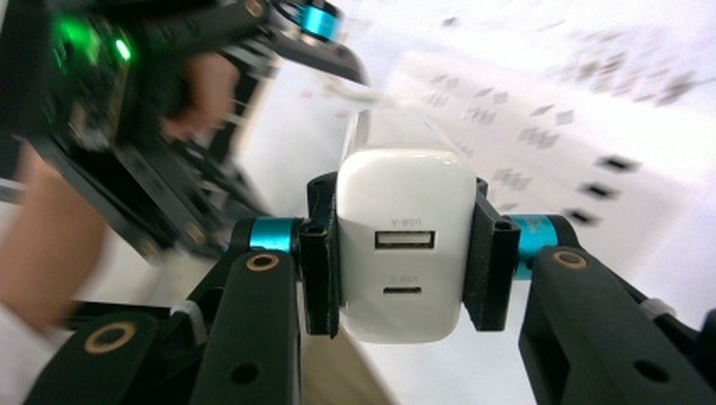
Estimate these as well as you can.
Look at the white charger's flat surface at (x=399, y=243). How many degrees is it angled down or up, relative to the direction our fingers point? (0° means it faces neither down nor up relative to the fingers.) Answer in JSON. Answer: {"direction": "down", "degrees": 2}
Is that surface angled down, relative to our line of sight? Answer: yes
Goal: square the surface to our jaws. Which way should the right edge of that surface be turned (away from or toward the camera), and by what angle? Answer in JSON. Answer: {"turn": "away", "degrees": 1}
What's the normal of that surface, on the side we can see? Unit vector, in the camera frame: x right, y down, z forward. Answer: (-0.01, 0.34, -0.94)
